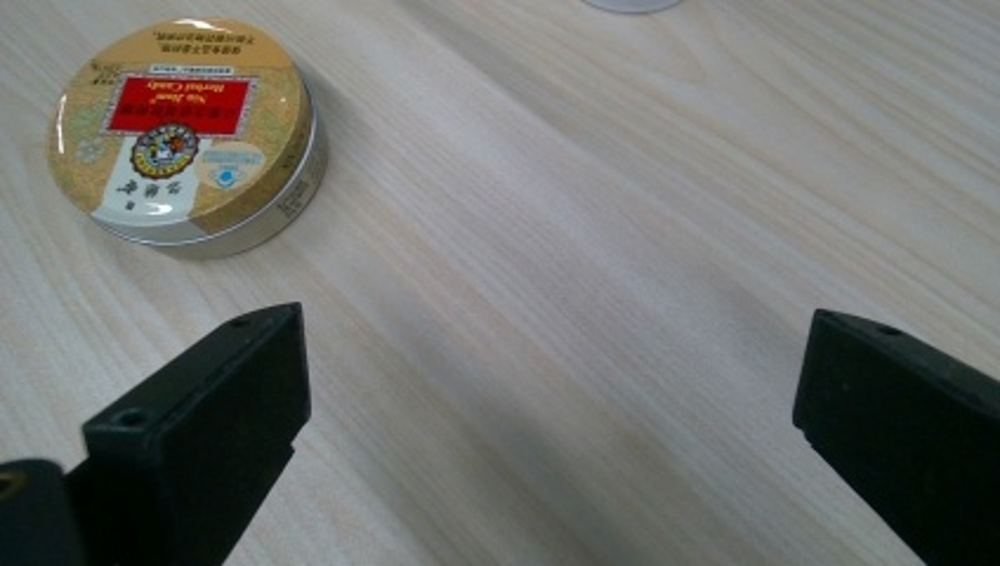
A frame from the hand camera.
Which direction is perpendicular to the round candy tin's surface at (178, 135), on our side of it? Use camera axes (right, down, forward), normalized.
[-0.02, -0.34, -0.94]

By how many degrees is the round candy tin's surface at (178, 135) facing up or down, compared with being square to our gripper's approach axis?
up by 38°

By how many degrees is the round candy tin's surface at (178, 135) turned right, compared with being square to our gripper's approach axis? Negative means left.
-2

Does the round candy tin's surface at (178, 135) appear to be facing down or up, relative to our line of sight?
up

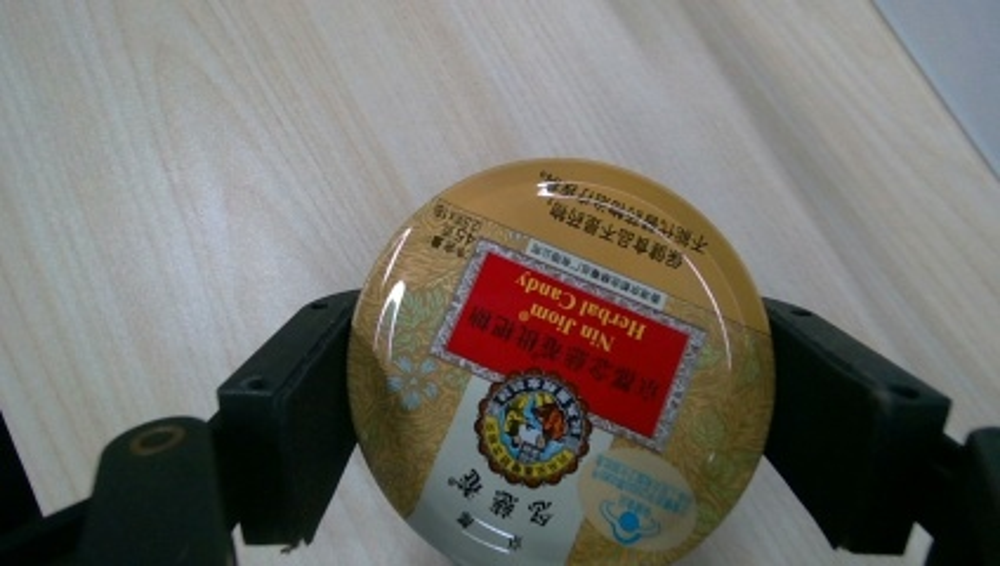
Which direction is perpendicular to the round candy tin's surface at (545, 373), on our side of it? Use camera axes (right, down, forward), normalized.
[-0.03, -0.07, -1.00]

